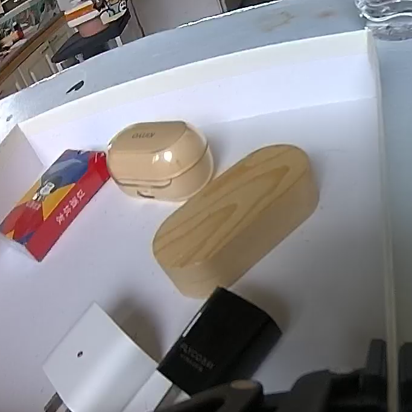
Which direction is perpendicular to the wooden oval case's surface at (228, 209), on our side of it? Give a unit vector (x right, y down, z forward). [-0.38, -0.69, -0.61]
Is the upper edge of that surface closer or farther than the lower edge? Farther.
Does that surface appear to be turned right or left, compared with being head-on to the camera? Left.
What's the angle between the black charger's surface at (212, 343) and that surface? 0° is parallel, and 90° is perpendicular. 3 deg.
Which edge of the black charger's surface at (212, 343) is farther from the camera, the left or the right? Left.
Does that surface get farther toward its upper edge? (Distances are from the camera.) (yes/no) Yes.
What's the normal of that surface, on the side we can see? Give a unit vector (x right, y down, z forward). [-0.33, -0.70, -0.64]
